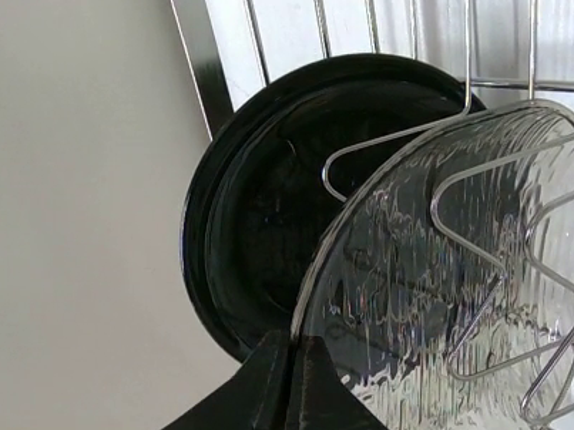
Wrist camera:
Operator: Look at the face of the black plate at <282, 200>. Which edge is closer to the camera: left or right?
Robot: left
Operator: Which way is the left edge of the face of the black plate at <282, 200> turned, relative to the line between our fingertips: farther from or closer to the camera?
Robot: closer
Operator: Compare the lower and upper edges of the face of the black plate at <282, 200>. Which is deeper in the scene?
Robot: lower
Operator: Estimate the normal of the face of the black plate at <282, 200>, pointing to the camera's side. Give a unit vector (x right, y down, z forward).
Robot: [0.15, 0.29, -0.94]
